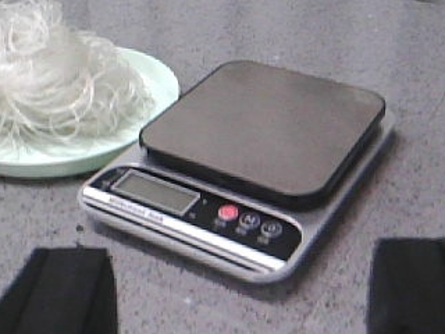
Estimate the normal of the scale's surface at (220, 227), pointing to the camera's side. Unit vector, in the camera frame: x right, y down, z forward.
x=-0.07, y=-0.74, z=-0.67

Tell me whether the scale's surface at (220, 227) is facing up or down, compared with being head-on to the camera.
up

